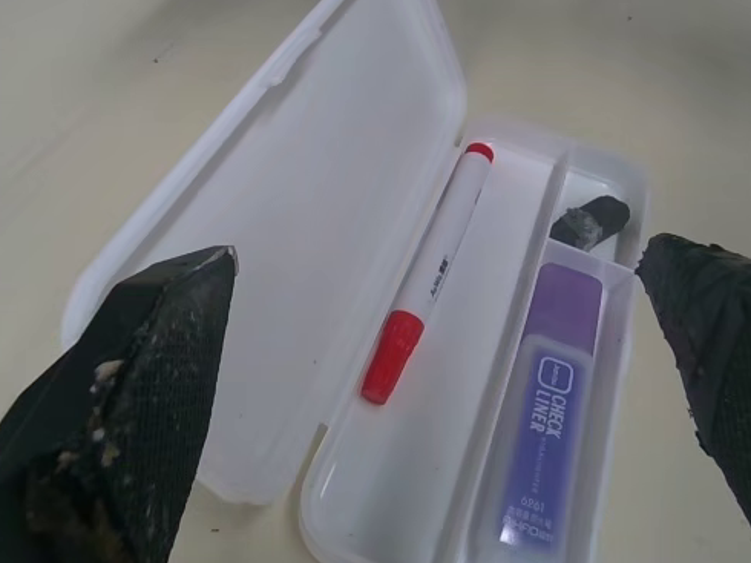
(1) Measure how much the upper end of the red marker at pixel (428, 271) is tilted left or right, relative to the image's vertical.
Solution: Right by 24 degrees.
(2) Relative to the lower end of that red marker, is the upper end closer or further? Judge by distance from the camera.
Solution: Further.
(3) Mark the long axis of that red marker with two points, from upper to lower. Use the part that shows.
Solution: (485, 144) and (370, 402)
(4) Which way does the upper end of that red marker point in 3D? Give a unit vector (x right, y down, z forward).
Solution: [0.39, -0.77, 0.51]
